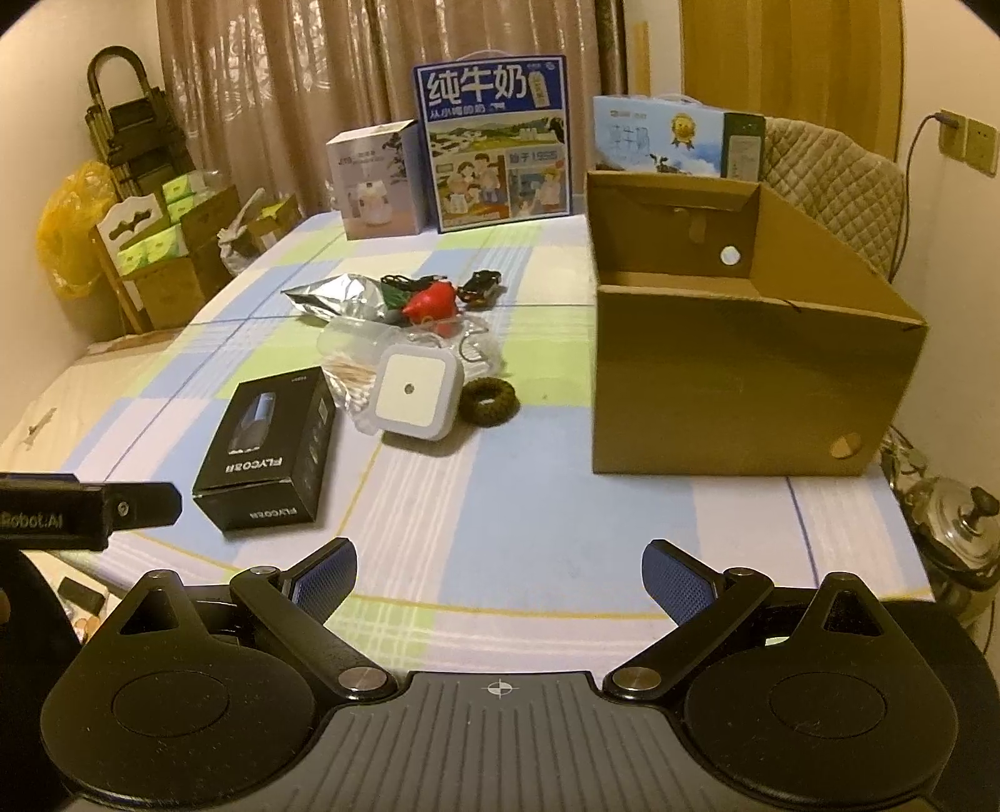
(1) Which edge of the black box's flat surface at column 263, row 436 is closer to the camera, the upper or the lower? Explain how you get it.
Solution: Normal (right, down, forward): (-0.08, -0.78, -0.62)
Result: the lower edge
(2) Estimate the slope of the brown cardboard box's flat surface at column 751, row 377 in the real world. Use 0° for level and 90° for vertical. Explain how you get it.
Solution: Normal (right, down, forward): (-0.14, 0.62, -0.77)
Up: (-0.09, -0.77, -0.63)
Result: 89 degrees
